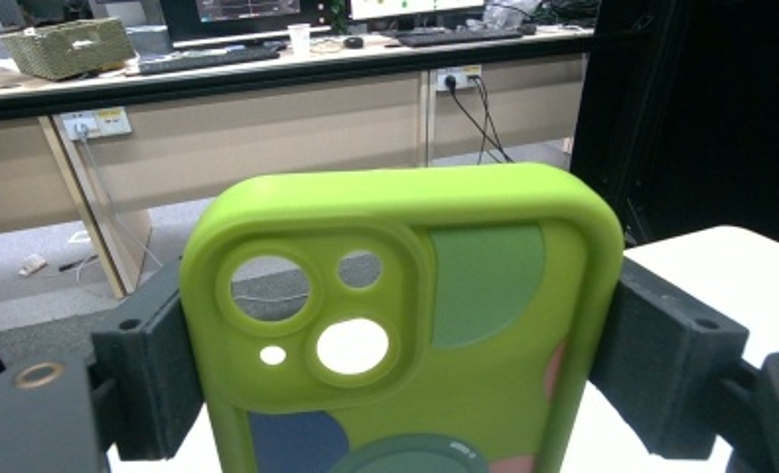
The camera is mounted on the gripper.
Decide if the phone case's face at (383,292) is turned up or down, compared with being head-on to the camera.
down
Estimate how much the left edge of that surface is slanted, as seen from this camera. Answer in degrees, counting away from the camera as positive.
-9
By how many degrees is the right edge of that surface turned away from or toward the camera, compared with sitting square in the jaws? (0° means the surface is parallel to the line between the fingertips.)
5° away
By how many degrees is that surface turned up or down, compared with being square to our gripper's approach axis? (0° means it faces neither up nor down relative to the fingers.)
4° down
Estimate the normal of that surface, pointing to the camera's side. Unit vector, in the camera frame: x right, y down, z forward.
[0.15, 0.36, -0.92]
